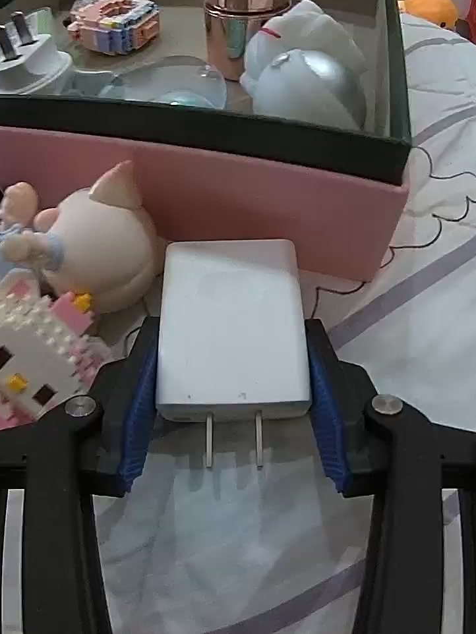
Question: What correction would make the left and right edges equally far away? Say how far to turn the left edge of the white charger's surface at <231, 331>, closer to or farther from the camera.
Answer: Turn it 2° closer to the camera.

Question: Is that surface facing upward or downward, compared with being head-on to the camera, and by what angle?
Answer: 24° up.

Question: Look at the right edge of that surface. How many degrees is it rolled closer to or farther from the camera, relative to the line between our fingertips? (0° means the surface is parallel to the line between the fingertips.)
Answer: 2° closer.

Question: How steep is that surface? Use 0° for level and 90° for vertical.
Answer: 2°.

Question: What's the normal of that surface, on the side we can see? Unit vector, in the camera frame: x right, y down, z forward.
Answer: (-0.02, -0.45, -0.90)

